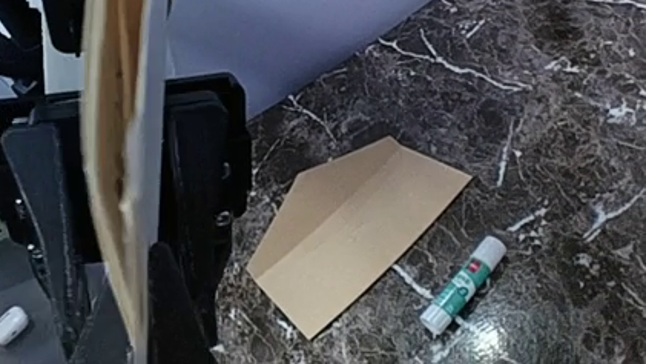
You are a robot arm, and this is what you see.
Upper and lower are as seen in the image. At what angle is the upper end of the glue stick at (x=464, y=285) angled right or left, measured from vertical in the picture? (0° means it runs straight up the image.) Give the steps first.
Ends: upper (x=499, y=240); lower (x=427, y=329)
Result: 39 degrees right
